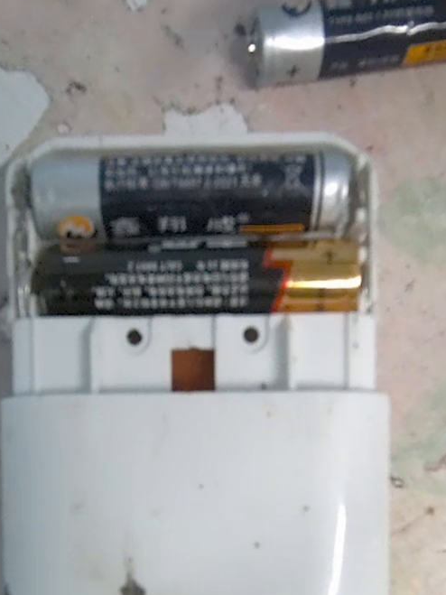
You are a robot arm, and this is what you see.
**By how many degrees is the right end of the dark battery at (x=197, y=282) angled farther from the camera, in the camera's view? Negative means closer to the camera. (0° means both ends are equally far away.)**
0

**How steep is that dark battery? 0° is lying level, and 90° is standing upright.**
3 degrees

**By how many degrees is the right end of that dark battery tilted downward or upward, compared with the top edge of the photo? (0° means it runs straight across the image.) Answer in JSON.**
{"direction": "up", "degrees": 2}

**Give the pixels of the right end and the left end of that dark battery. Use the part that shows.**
(x=362, y=275) and (x=32, y=289)

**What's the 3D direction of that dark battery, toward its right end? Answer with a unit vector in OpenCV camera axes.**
x=1.00, y=-0.03, z=0.03

